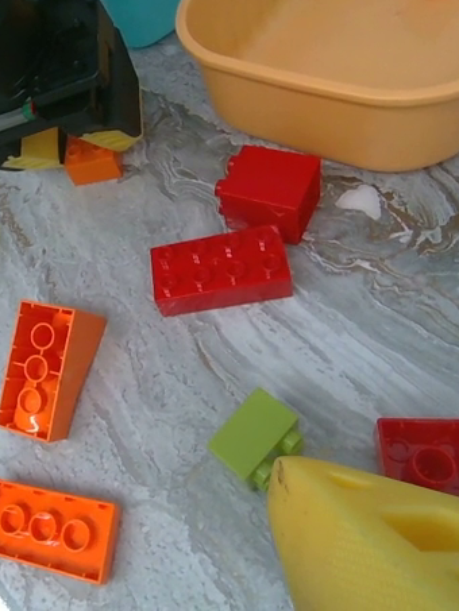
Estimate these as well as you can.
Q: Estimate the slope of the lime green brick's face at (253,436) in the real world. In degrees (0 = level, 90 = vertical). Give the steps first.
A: Normal (right, down, forward): [-0.13, -0.45, -0.89]
Up: [-0.12, -0.43, -0.89]
Result: 1 degree.
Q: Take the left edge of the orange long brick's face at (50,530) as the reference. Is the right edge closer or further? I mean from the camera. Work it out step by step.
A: Normal (right, down, forward): [-0.12, -0.40, -0.91]
Result: Closer.
